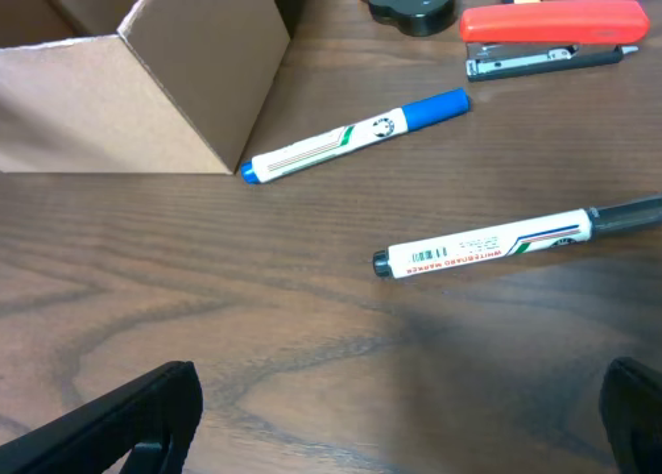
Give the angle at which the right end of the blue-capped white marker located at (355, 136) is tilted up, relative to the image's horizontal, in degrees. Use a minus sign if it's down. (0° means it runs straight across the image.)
19
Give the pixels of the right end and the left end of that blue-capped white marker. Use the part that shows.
(468, 98) and (242, 175)
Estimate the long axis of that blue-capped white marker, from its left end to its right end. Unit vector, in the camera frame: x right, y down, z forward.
x=0.93, y=-0.33, z=-0.14
